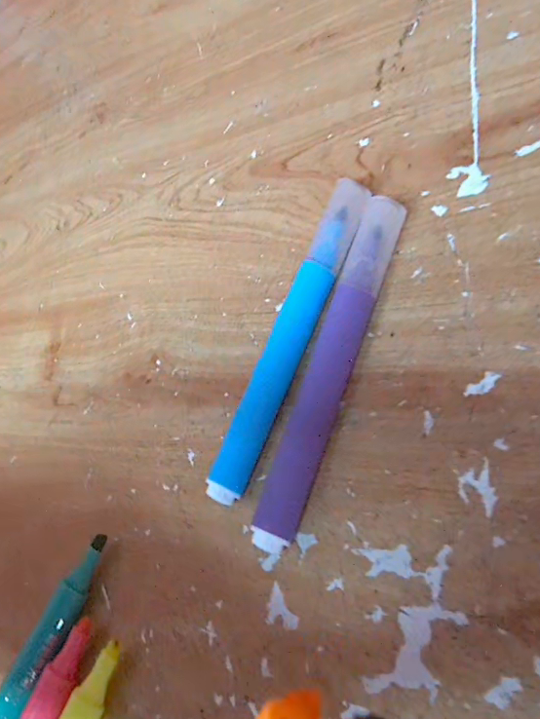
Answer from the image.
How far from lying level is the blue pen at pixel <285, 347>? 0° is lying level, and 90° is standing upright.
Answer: 1 degree
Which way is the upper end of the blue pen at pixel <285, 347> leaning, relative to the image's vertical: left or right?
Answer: Right
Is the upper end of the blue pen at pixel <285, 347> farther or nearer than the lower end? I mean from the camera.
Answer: Farther
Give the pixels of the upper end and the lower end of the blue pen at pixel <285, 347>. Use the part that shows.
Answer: <356, 182> and <218, 502>
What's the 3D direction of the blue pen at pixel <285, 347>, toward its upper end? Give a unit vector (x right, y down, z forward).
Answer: (0.40, -0.90, 0.19)
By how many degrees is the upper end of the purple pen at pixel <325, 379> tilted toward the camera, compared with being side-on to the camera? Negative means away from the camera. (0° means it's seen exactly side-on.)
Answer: -15
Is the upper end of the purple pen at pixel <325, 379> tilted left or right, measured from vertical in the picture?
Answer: Right
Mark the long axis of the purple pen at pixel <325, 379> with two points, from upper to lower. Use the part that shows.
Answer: <389, 198> and <265, 551>
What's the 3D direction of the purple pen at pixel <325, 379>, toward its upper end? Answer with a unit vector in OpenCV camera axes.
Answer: (0.34, -0.91, 0.24)
